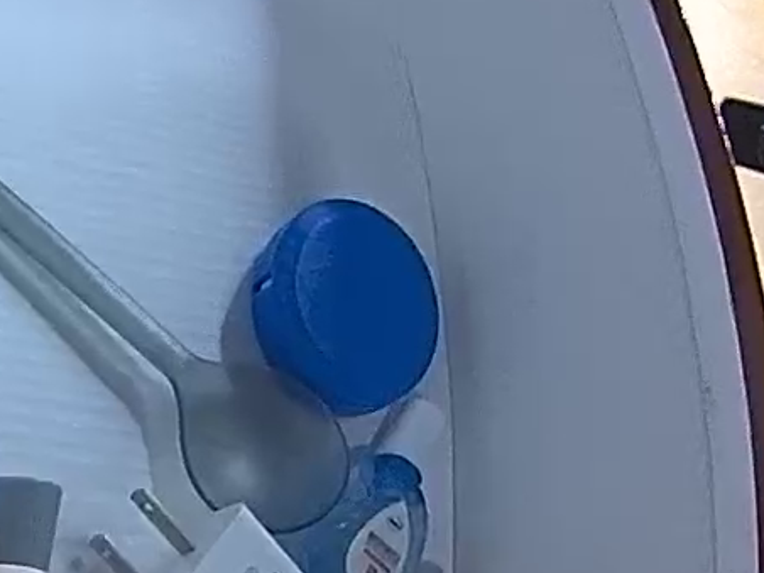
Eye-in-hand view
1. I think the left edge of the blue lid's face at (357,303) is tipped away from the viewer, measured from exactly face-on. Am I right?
no
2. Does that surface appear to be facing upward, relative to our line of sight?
yes
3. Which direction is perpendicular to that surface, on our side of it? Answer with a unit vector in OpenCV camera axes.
x=0.61, y=-0.32, z=-0.73
